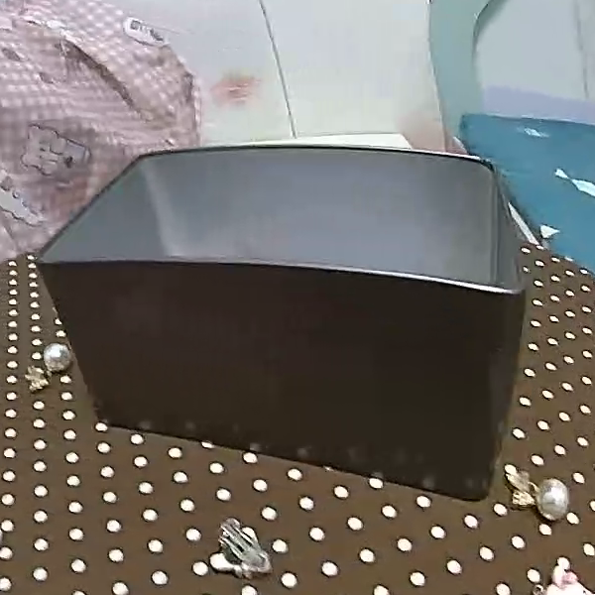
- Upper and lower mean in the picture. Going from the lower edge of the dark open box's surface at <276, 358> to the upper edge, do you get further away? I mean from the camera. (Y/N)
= N
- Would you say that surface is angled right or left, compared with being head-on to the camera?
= left
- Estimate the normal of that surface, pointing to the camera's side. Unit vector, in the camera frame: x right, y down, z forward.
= (-0.23, 0.53, -0.82)
